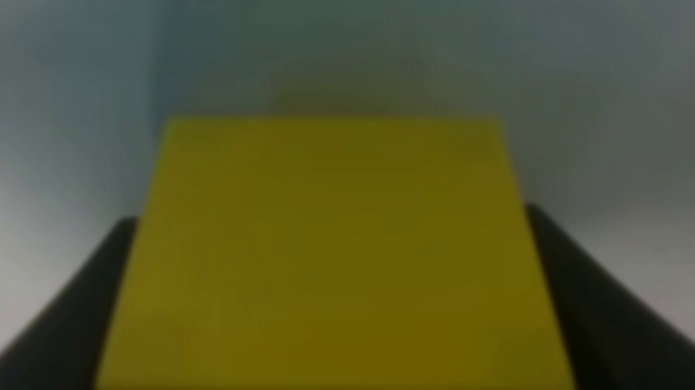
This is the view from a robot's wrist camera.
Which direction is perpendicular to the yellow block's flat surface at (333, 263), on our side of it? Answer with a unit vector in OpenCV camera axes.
(0.04, -0.74, -0.68)
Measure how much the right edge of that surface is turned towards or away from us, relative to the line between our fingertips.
1° towards.
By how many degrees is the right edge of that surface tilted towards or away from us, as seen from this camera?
3° away.
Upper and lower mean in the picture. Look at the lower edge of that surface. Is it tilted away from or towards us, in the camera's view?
Towards.
